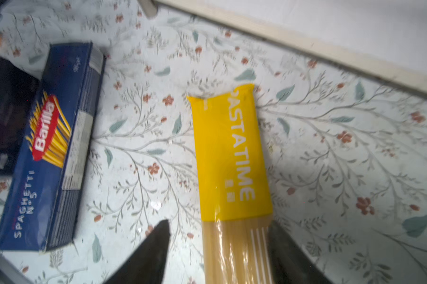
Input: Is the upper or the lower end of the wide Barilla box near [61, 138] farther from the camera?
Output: upper
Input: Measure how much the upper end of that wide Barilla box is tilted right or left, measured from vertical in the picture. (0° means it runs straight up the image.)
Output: right by 11°
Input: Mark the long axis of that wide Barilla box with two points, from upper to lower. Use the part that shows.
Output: [80, 38] and [39, 251]
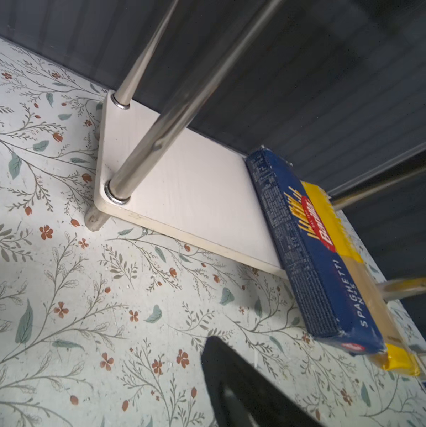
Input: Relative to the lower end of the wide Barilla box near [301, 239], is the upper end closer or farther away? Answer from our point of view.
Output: farther away
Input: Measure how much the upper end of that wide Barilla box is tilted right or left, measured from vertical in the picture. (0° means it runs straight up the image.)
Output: left by 26°
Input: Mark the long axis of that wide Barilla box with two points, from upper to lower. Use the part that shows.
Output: [257, 150] and [358, 354]
